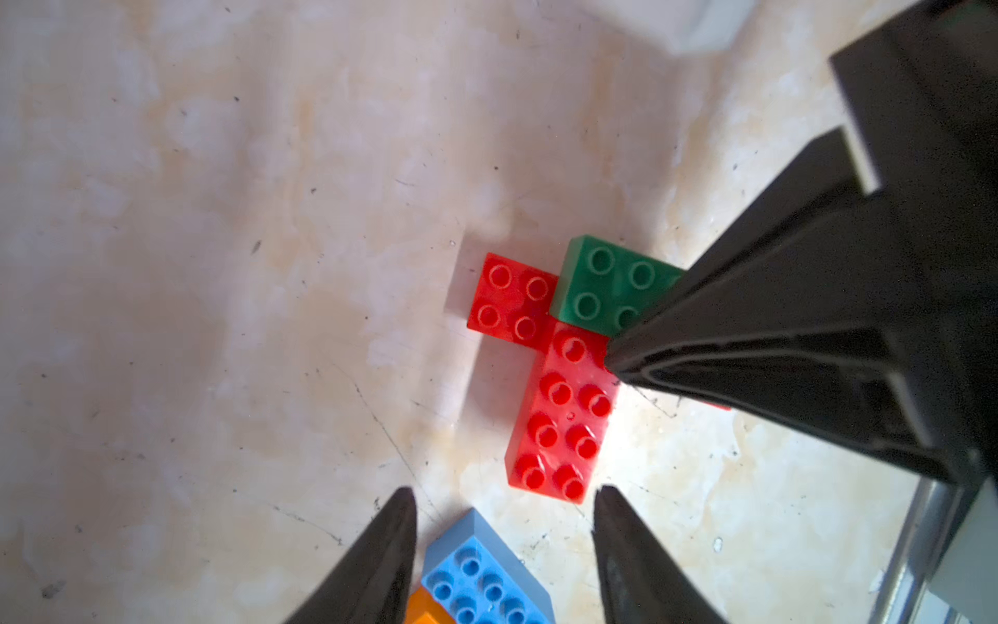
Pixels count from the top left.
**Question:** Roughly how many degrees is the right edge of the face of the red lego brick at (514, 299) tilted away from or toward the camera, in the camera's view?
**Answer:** 5° away from the camera

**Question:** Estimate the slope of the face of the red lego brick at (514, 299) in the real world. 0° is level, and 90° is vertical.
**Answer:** 4°

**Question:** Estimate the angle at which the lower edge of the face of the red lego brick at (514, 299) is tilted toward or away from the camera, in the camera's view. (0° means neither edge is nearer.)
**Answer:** 1° away from the camera

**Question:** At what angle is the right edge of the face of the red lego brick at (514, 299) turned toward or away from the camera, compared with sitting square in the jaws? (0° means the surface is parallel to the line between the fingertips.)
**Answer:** 3° away from the camera

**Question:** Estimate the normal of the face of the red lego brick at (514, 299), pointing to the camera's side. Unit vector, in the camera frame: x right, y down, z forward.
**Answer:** [0.05, 0.06, -1.00]

